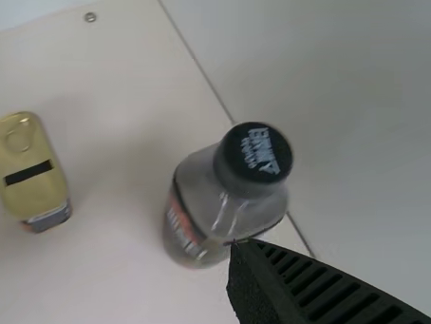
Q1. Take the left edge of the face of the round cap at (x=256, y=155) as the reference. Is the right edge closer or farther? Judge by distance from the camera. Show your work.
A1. Normal (right, down, forward): (0.20, -0.40, -0.89)
Result: farther

